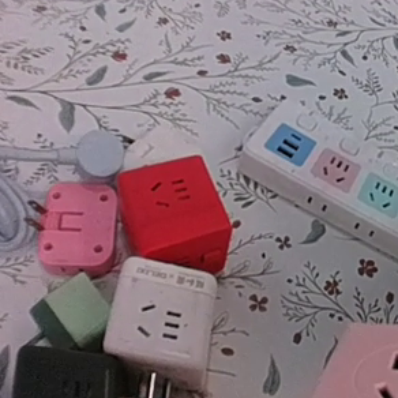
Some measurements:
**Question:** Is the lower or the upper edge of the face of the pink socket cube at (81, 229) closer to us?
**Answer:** lower

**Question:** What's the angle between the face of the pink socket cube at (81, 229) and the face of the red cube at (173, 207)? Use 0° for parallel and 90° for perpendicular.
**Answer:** 3 deg

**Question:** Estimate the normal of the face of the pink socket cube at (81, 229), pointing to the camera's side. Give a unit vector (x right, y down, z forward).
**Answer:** (0.06, -0.54, -0.84)

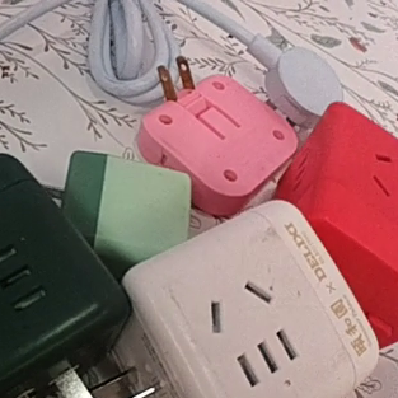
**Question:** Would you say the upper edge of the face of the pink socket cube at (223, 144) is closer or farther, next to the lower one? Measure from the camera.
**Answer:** farther

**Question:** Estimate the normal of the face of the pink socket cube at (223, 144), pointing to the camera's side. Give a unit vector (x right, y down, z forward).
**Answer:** (0.27, -0.55, -0.79)

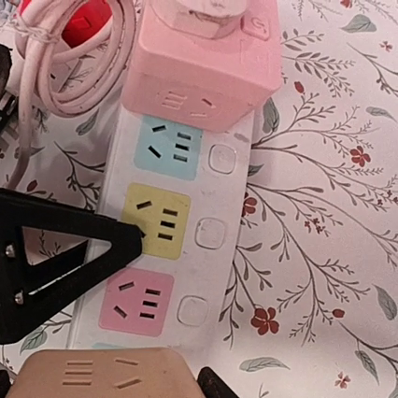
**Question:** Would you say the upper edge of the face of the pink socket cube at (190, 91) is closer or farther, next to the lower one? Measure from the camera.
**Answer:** closer

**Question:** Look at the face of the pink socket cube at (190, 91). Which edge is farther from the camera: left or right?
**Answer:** left

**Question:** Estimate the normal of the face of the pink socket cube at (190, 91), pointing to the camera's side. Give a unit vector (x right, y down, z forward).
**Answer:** (-0.16, 0.96, -0.22)

